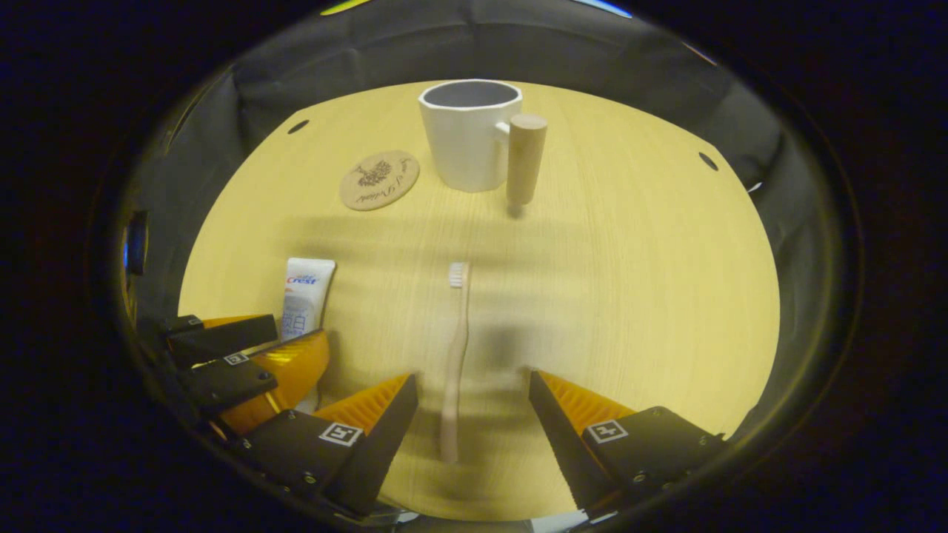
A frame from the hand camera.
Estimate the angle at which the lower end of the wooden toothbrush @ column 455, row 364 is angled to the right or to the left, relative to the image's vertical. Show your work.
Ends: lower column 445, row 462; upper column 468, row 263
Result: 7 deg to the left

